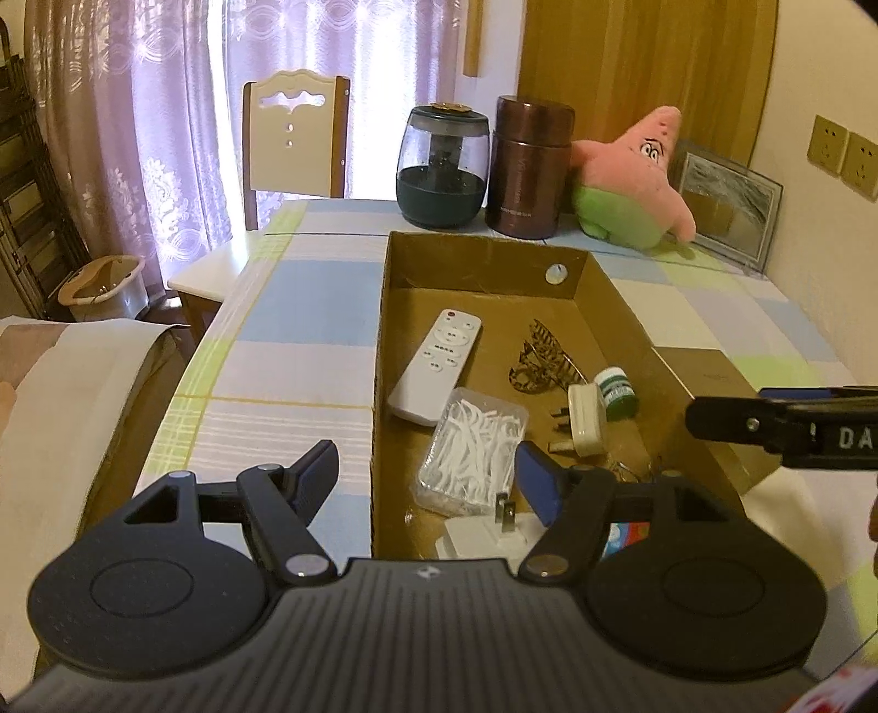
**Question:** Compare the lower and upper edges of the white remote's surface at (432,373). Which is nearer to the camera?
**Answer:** lower

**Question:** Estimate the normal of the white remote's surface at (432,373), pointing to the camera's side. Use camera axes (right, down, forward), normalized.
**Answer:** (0.16, -0.79, -0.60)

